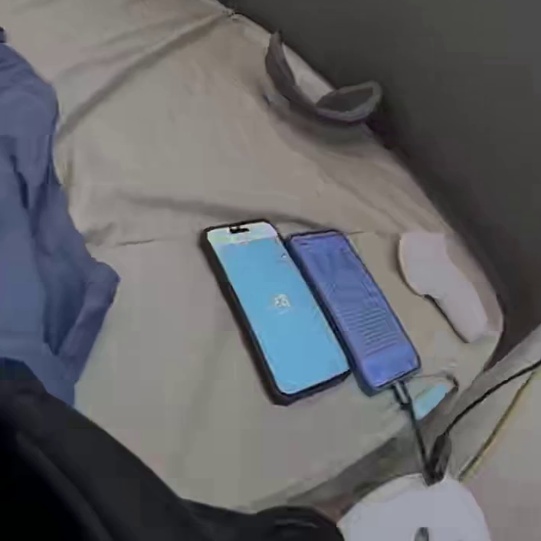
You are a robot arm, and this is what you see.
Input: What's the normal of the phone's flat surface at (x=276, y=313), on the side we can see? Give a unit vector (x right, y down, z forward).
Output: [0.42, -0.60, -0.67]
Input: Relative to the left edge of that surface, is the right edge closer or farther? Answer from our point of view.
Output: farther
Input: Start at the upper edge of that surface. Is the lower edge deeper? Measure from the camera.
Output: no
